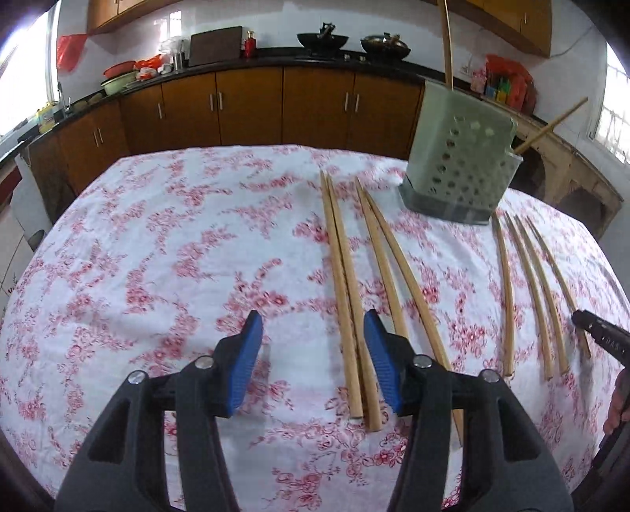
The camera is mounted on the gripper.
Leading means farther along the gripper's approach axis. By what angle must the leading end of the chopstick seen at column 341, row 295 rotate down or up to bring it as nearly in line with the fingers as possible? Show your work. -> Ends: upper column 322, row 171; lower column 356, row 418
Axis, lower to upper (right, down, forward): x=-0.05, y=-0.74, z=0.68
Fingers: x=-0.01, y=-0.26, z=0.97
Result: Turn it 32 deg down
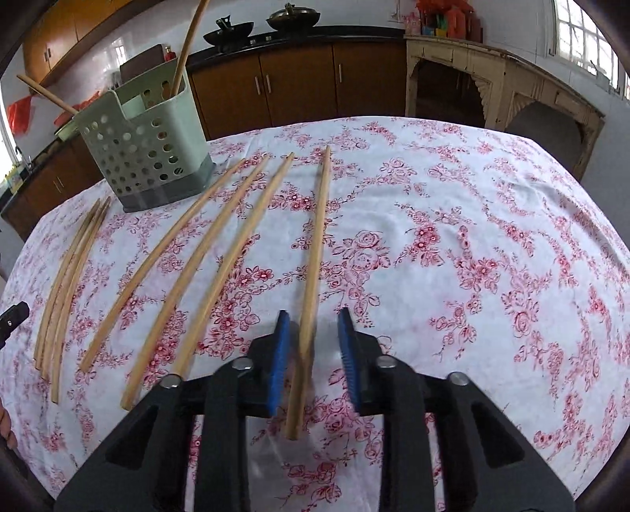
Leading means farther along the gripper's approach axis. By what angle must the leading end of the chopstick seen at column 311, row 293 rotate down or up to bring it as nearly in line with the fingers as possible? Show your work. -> Ends: upper column 329, row 146; lower column 293, row 439
Axis, lower to upper (right, down, forward): x=0.10, y=-0.77, z=0.63
Fingers: x=0.00, y=-0.26, z=0.97
Result: Turn it 36 deg down
